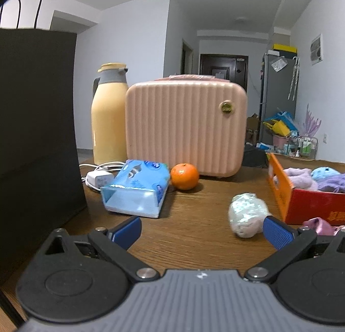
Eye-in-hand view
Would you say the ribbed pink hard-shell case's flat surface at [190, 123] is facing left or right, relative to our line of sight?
Left

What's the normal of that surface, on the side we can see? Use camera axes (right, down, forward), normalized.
x=-0.28, y=0.33, z=-0.90

